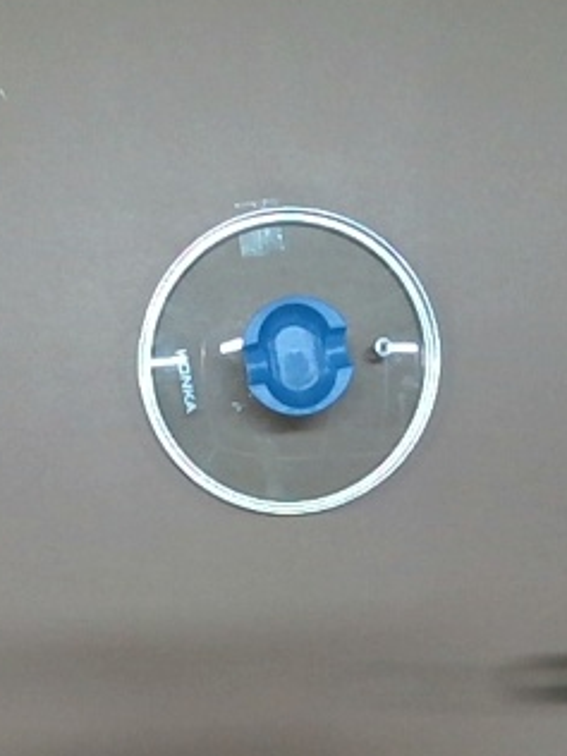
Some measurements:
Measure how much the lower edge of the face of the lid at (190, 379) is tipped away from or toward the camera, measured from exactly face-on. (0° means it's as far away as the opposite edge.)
toward the camera by 3 deg
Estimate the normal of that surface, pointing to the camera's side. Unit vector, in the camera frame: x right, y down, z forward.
x=0.09, y=-0.05, z=-0.99
